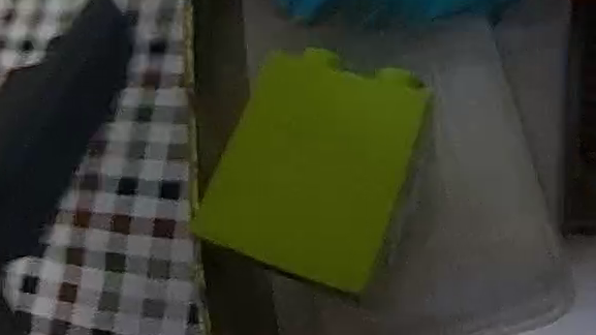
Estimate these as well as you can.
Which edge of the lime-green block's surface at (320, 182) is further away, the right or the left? The left edge
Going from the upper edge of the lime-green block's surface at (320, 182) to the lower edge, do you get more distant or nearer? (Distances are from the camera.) Nearer
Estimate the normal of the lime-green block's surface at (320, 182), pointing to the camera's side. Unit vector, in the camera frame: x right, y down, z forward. (-0.18, -0.32, -0.93)
